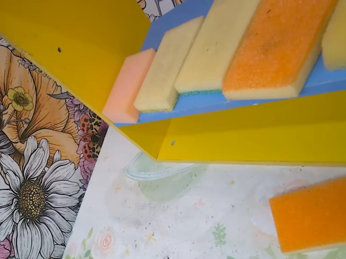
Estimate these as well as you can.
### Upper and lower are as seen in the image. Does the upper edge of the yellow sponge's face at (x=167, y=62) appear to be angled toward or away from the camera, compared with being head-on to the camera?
away from the camera

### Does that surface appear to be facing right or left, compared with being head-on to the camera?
left

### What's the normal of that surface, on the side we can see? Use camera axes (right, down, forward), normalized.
x=-0.56, y=-0.53, z=-0.63

